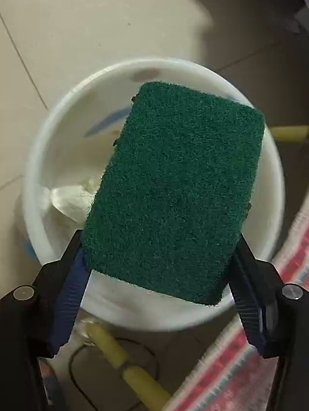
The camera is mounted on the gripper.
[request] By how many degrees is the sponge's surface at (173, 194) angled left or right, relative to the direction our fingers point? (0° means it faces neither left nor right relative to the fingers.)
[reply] 3° left.
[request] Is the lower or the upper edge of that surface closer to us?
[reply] Lower.
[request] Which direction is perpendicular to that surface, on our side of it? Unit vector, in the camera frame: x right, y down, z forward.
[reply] (-0.05, -0.13, -0.99)
